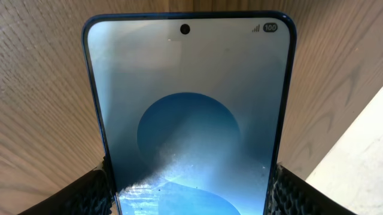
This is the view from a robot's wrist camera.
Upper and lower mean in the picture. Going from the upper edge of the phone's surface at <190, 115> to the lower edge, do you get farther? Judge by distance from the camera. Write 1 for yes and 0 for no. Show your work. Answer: Normal (right, down, forward): [-0.03, 0.36, -0.93]
Result: 1
